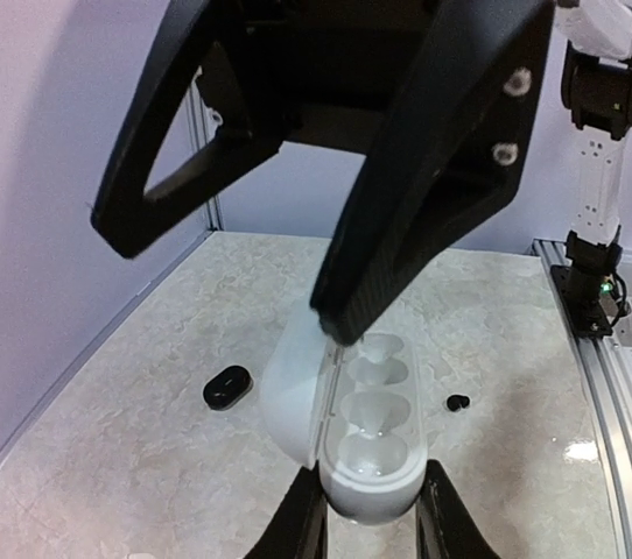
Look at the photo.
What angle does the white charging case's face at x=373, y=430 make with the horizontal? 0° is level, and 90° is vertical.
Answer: 6 degrees
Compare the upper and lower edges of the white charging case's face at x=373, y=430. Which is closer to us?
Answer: Lower
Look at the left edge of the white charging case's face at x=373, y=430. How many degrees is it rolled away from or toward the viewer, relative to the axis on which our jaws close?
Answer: 5 degrees toward
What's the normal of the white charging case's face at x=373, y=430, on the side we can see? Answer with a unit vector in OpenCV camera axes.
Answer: (0.01, -0.82, -0.57)
